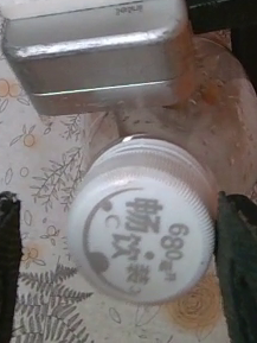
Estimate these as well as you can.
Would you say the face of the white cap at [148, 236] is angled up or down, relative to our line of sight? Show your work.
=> Normal (right, down, forward): [-0.15, 0.46, -0.87]
Result: Down.
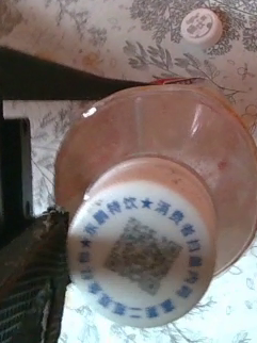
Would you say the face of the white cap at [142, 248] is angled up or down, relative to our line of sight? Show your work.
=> Normal (right, down, forward): [-0.19, 0.33, -0.93]
Result: Down.
